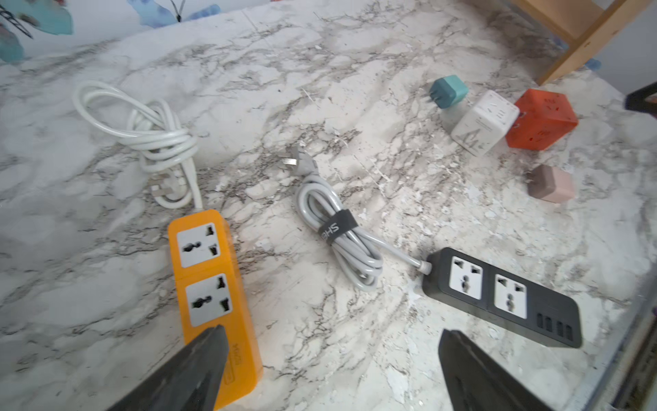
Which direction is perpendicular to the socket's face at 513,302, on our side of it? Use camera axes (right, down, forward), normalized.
[0.11, -0.41, -0.90]
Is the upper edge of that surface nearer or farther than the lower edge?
Farther.
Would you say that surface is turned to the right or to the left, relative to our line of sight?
Right.
